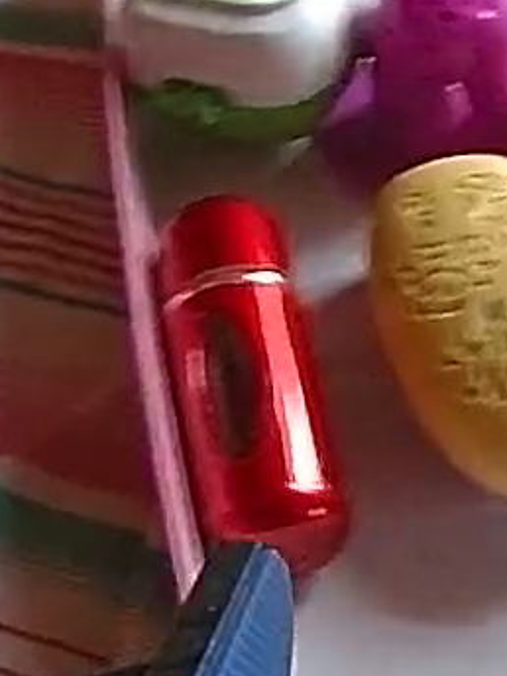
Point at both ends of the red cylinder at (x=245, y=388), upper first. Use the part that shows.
(x=202, y=198) and (x=294, y=578)
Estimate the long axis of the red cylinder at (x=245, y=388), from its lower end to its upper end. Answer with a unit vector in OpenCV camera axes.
(-0.20, -0.80, 0.57)
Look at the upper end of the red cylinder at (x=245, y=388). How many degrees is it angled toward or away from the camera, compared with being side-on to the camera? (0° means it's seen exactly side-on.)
33 degrees away from the camera
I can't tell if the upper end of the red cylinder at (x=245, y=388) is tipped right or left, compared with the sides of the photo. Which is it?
left
